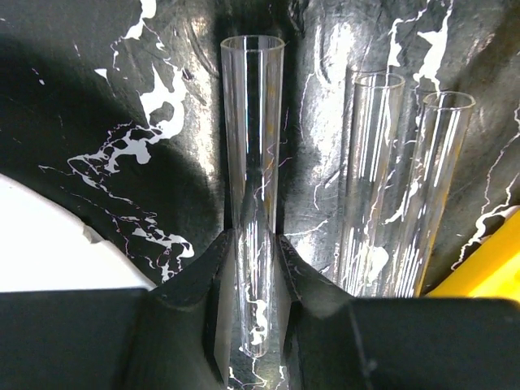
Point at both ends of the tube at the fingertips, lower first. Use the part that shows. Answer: column 257, row 357 and column 249, row 36
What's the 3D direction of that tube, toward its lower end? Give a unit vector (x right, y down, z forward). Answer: (0.01, 0.78, 0.63)
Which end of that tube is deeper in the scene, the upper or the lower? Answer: lower
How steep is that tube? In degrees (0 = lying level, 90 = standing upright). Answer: 1 deg
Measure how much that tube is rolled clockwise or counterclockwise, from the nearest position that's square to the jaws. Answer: CCW by 1 deg
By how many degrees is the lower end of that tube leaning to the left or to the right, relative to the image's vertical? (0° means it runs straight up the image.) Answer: right by 1 deg
